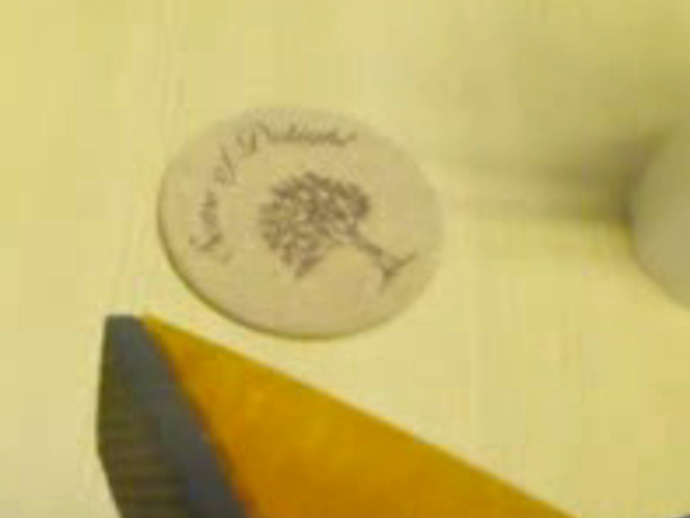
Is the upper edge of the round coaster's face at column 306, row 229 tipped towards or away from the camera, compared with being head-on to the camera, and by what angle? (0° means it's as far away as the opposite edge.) 29° away
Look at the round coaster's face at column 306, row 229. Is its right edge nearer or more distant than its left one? More distant
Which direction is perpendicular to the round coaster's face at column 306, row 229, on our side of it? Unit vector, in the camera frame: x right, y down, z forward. x=0.32, y=-0.44, z=-0.84
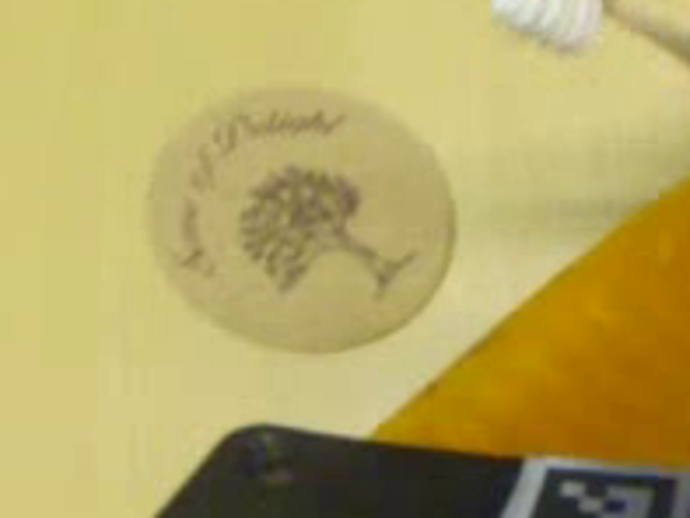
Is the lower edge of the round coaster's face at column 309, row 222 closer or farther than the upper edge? Closer
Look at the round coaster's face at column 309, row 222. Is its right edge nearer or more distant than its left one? Nearer
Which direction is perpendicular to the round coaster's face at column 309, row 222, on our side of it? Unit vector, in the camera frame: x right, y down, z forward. x=-0.26, y=-0.19, z=-0.95
